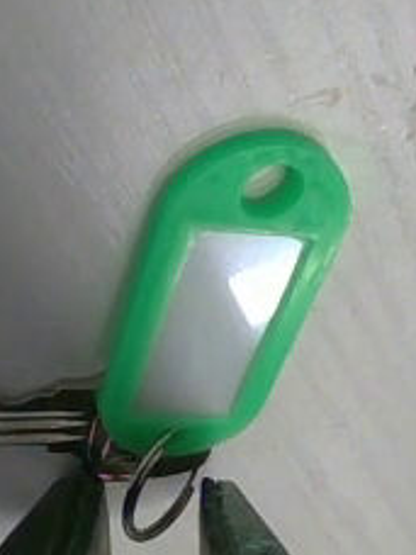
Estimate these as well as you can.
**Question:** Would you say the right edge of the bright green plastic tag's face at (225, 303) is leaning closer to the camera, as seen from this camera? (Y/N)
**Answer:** N

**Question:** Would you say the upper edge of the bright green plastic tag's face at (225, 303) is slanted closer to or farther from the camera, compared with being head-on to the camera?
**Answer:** Closer

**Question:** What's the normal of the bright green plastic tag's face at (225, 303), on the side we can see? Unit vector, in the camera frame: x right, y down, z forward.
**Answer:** [0.27, 0.67, -0.69]

